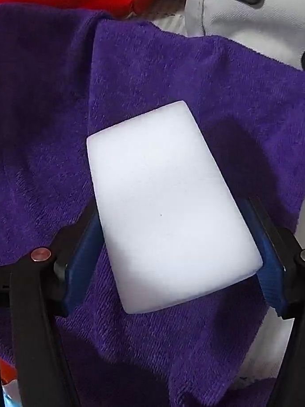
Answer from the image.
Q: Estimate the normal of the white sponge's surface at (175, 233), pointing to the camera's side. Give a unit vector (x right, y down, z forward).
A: [-0.24, -0.28, -0.93]
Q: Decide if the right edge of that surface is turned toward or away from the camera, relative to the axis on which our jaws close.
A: toward
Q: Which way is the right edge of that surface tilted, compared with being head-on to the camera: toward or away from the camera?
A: toward
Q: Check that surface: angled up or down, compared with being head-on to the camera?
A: up
